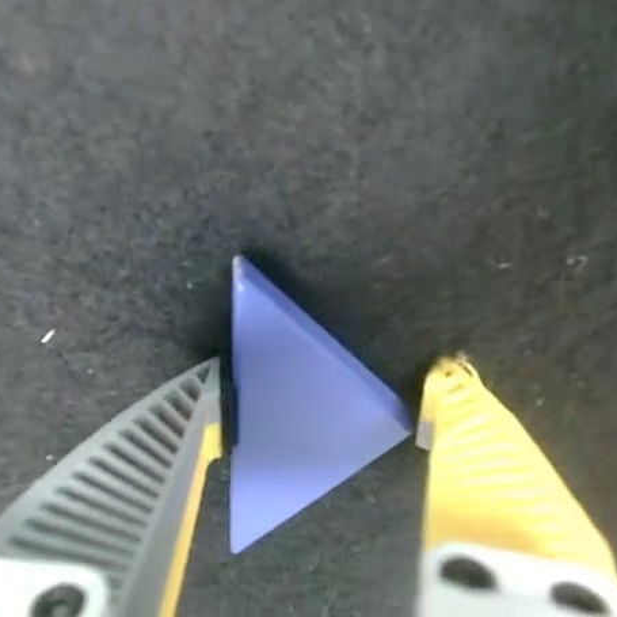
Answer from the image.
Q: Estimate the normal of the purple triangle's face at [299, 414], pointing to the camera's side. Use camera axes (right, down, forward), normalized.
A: [0.02, 0.57, -0.82]
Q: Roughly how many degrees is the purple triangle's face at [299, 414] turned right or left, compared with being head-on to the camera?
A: 0 degrees
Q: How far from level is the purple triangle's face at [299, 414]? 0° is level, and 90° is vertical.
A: 3 degrees
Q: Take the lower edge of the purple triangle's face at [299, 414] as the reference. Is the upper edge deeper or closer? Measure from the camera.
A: closer
